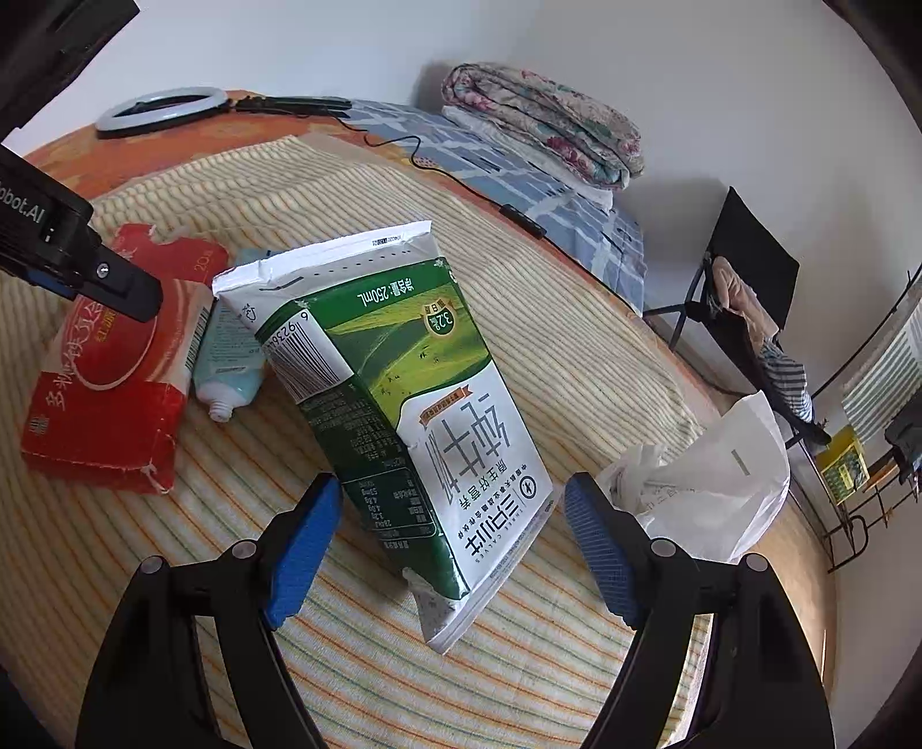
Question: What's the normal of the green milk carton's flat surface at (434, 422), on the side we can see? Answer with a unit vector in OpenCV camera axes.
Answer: x=0.69, y=-0.24, z=-0.69

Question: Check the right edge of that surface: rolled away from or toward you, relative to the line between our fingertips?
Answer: away

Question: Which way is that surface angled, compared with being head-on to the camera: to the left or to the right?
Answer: right

